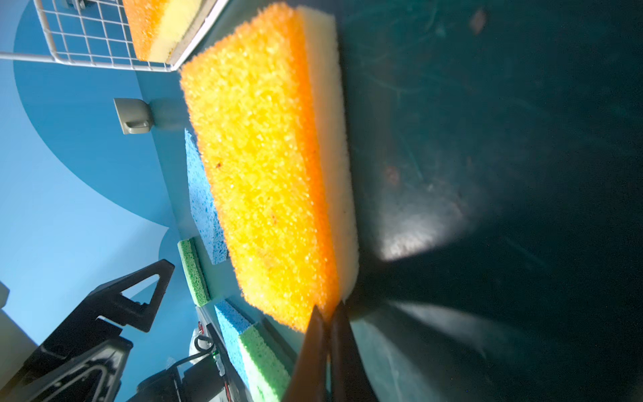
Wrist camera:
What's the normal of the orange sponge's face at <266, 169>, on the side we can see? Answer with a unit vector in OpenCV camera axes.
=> [-0.63, 0.32, -0.71]
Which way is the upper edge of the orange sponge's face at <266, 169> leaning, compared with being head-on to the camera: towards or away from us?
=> towards us
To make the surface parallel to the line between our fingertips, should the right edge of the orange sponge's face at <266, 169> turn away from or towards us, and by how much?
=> turn it away from us by 39 degrees
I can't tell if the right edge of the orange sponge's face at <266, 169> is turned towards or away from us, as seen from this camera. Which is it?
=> towards us
